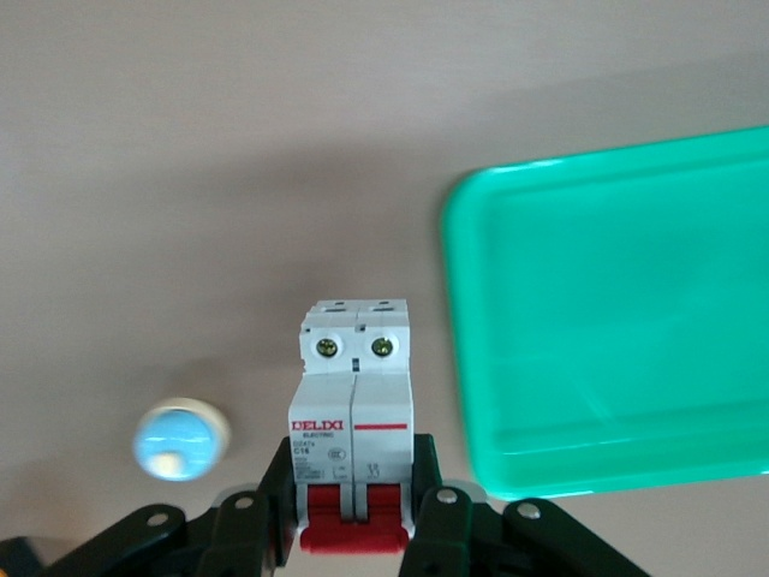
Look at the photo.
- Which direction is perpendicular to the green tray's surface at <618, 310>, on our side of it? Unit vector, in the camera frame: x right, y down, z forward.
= (-0.01, 0.34, -0.94)
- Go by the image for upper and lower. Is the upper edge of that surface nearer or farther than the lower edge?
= Nearer.
